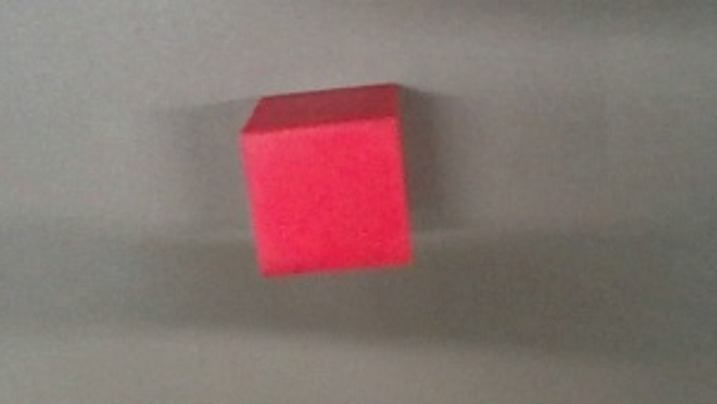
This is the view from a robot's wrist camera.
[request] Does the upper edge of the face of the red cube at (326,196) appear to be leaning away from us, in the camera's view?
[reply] No
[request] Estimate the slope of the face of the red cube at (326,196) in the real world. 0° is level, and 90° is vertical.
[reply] 2°
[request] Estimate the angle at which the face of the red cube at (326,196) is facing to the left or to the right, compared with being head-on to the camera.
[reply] Left by 7°
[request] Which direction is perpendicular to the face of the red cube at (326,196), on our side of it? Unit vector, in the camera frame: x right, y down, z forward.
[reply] (-0.08, 0.35, -0.93)
